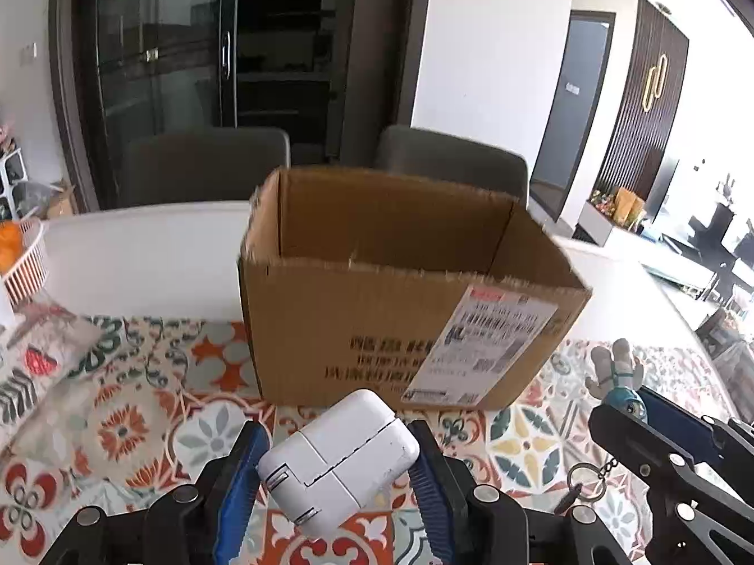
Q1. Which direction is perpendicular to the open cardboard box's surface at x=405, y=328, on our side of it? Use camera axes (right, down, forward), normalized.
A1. [0.07, 0.63, -0.77]

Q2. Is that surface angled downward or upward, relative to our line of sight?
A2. downward

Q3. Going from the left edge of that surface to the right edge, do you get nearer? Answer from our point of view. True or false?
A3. false

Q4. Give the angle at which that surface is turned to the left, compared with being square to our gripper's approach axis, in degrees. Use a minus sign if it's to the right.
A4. 1

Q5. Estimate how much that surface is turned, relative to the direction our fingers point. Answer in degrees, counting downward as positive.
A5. 34

